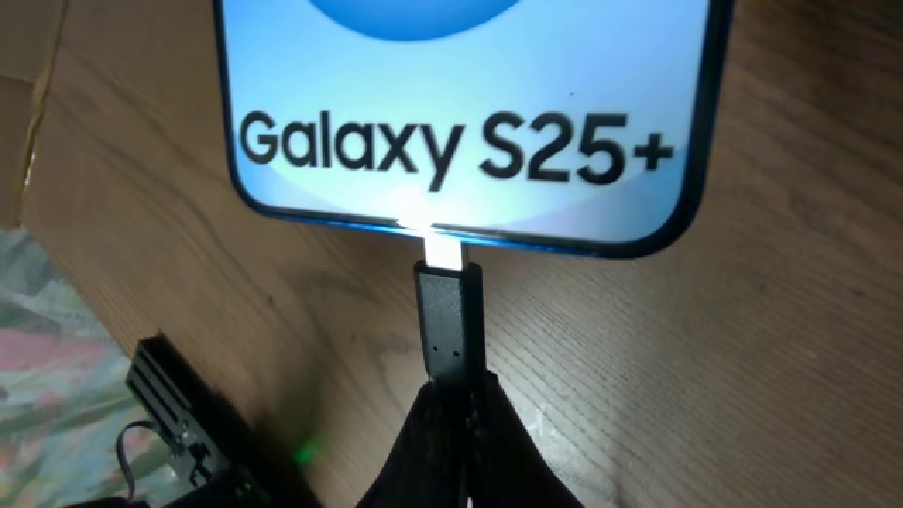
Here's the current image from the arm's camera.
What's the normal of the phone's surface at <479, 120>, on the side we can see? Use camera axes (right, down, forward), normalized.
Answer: [-0.32, 0.23, -0.92]
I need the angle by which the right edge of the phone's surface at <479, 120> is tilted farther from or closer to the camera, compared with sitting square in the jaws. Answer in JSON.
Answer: {"direction": "closer", "degrees": 19}
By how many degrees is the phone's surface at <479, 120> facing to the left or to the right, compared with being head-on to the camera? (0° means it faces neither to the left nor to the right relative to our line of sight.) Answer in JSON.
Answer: {"direction": "left", "degrees": 16}
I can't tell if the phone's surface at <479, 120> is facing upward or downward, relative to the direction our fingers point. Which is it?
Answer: up
